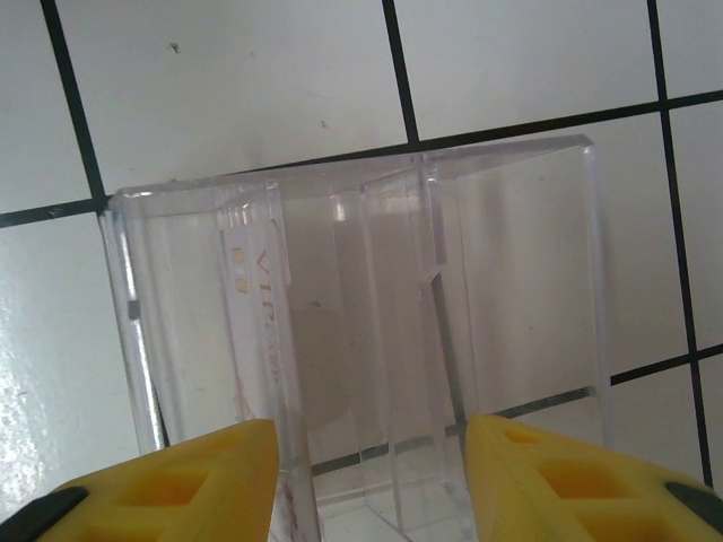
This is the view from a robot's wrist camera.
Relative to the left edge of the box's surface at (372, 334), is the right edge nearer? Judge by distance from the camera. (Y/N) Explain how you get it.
Normal (right, down, forward): [0.19, 0.06, -0.98]
Result: N
